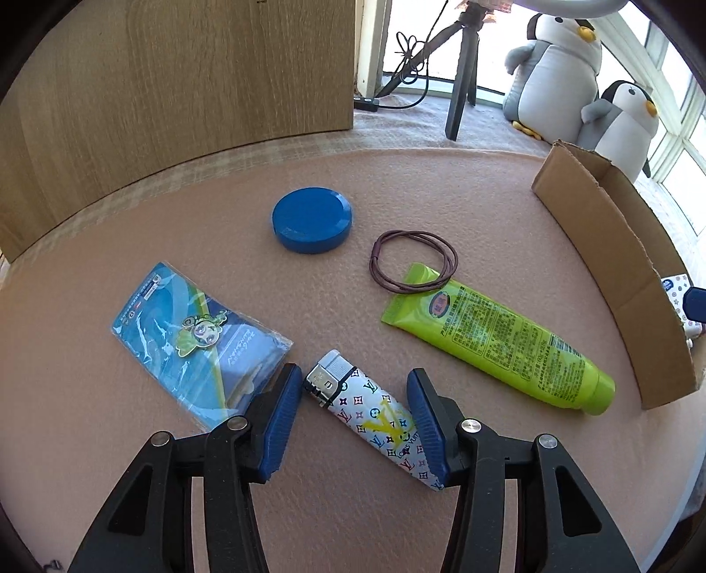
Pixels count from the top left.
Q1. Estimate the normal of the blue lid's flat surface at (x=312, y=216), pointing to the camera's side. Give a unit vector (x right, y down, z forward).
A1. x=0.08, y=-0.49, z=-0.87

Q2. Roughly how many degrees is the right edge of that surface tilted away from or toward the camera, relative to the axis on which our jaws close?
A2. 4 degrees away

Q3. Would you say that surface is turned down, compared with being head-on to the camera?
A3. no

